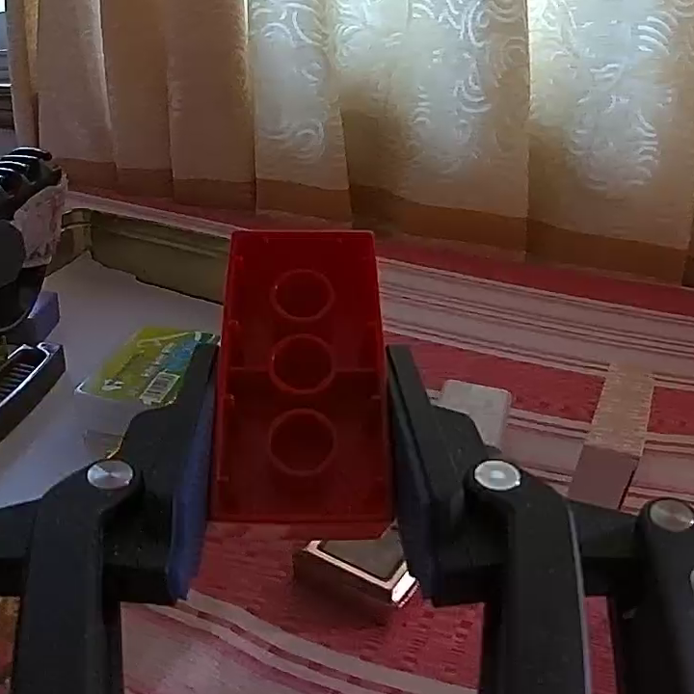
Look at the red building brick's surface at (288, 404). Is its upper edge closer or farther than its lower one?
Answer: Farther.
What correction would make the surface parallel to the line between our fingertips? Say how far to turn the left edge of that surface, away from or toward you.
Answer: Turn it toward me by 4 degrees.
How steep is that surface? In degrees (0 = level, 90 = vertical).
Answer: 34 degrees.
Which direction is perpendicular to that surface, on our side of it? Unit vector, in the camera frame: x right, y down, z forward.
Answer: [0.01, -0.42, -0.91]
